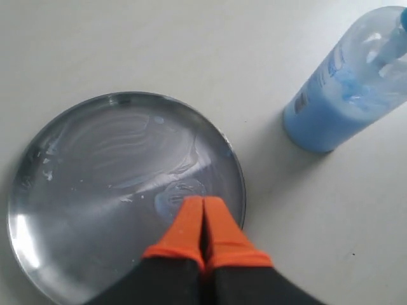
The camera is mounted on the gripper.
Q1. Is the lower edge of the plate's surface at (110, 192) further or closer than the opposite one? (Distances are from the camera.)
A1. Closer

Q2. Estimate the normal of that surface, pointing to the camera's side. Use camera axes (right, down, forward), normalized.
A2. (0.16, -0.32, -0.93)

